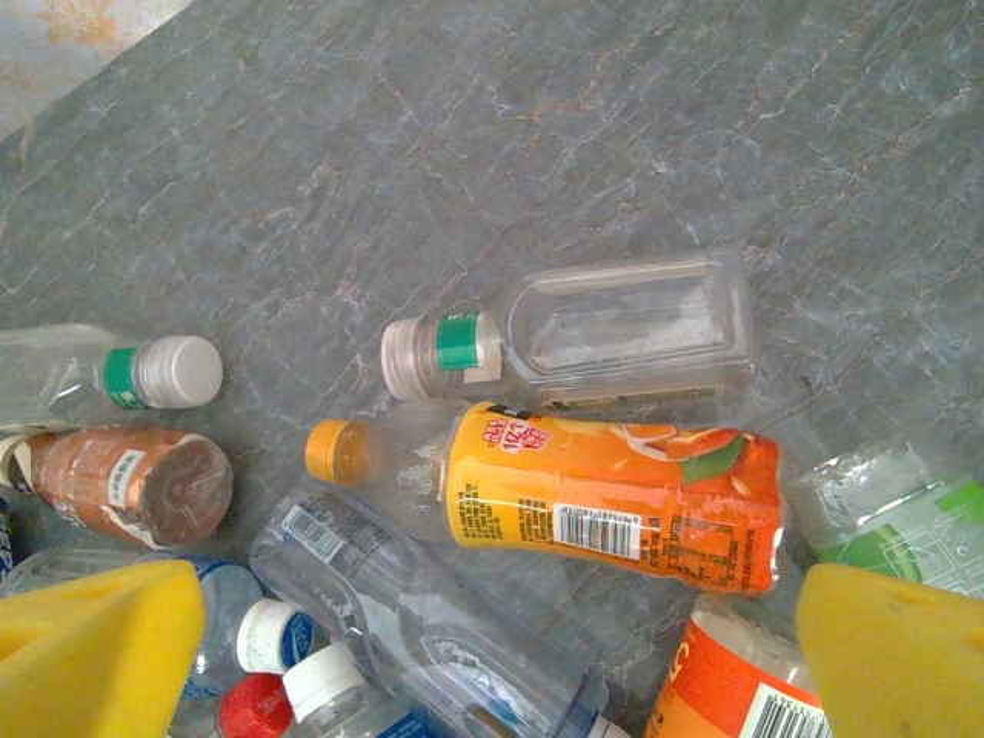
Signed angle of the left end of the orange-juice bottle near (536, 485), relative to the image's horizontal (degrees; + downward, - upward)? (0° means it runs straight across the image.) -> -10
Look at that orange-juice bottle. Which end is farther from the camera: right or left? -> left
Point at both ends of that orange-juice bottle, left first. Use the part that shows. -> (307, 444) and (782, 527)
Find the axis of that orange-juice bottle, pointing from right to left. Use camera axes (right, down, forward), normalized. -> x=-0.92, y=-0.10, z=0.37
